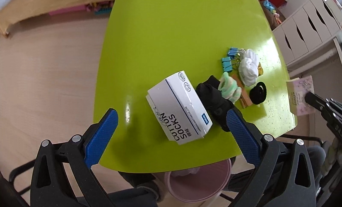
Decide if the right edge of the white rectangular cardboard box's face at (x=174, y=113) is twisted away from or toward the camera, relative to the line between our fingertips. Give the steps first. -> Normal (right, down, forward): [-0.41, 0.30, -0.86]
Line between the fingertips: [1.00, 0.00, 0.00]
Result: Toward.
